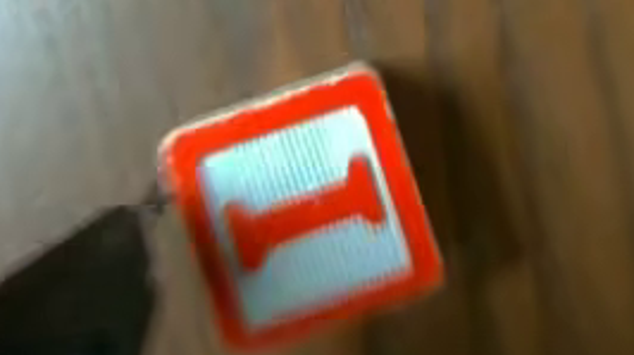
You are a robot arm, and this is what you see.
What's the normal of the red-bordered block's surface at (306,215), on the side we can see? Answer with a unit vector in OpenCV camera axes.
x=-0.01, y=0.12, z=-0.99

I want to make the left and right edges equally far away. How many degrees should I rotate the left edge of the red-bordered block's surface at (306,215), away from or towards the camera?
turn it 1 deg towards the camera

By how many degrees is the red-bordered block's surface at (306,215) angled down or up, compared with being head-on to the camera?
10 deg down

